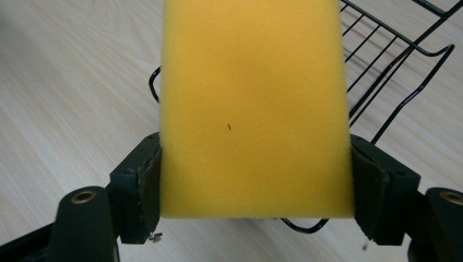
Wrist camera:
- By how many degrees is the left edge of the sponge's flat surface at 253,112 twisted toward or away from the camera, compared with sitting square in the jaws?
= 1 deg away from the camera.
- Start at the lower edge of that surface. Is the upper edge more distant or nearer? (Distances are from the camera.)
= More distant.
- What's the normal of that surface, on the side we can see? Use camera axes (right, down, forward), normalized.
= (0.00, -0.08, -1.00)
